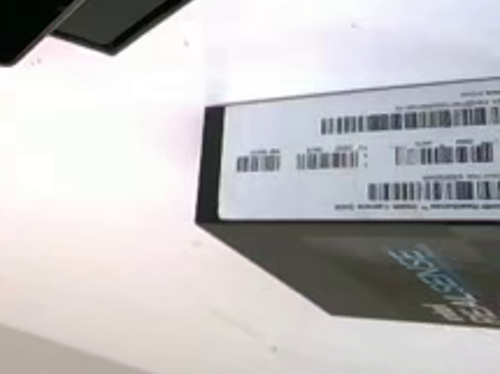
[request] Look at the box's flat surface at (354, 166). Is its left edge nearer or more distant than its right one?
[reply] more distant
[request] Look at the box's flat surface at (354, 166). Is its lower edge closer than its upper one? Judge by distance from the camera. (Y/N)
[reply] Y
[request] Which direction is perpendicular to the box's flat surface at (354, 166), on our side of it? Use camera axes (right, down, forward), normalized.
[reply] (-0.46, -0.30, -0.84)
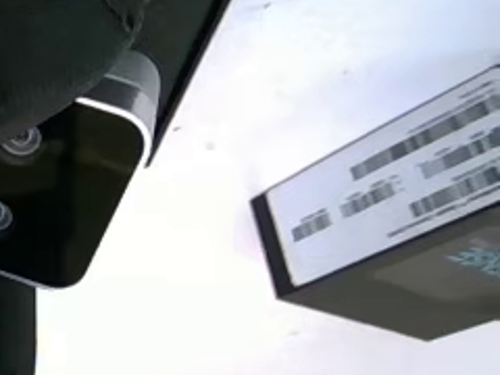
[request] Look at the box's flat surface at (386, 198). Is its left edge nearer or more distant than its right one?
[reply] more distant
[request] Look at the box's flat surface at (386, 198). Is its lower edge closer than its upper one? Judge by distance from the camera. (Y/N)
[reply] Y
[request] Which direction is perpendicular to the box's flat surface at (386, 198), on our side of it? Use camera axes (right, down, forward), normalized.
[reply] (-0.60, -0.21, -0.77)
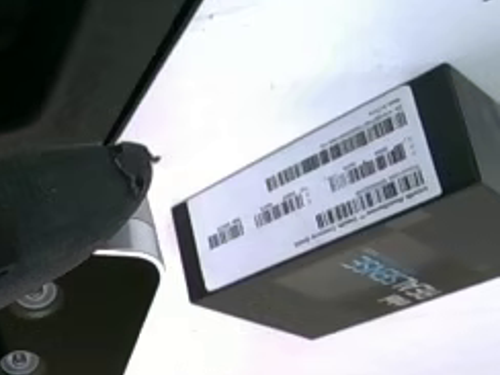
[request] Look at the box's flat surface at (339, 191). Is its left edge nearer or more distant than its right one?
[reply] more distant
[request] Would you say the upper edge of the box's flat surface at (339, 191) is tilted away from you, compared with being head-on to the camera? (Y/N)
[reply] Y
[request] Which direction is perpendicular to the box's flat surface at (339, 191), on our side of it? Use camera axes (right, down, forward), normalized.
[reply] (-0.50, -0.24, -0.83)
